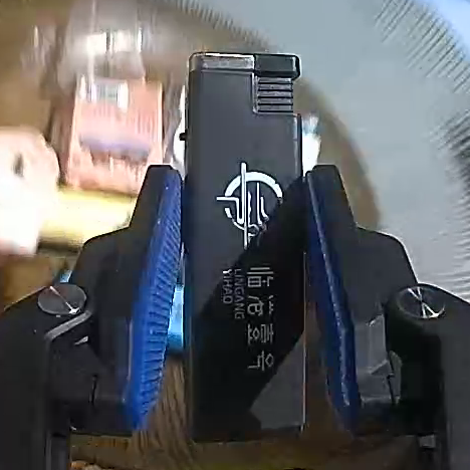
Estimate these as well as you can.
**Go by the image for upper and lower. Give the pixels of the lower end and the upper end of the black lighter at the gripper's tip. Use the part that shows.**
(251, 440) and (238, 52)

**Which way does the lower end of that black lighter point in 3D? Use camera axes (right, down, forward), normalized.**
[0.03, 1.00, -0.06]

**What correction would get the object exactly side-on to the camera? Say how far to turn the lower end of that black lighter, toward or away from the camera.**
Turn it 2° away from the camera.

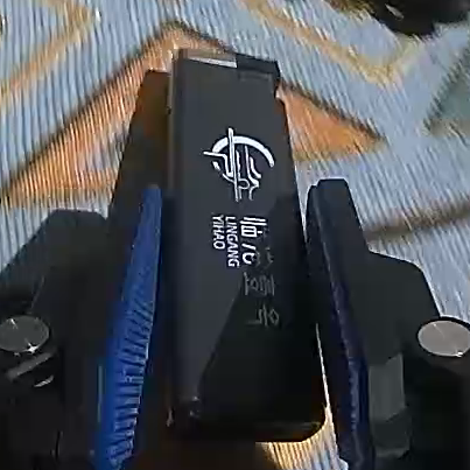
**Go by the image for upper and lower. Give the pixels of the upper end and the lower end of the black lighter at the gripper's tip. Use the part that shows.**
(229, 51) and (246, 443)

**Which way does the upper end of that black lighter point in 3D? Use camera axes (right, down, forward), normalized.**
[-0.04, -0.89, 0.45]

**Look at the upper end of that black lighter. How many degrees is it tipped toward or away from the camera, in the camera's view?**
28° away.

